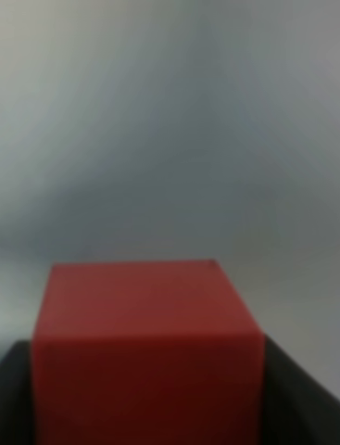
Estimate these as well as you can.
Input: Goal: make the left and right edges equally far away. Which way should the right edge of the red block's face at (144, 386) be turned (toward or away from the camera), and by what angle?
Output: turn it toward the camera by 6°
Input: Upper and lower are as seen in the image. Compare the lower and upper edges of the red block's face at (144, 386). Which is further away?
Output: lower
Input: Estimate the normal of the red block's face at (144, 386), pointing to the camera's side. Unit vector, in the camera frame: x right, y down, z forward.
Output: [0.14, 0.14, -0.98]
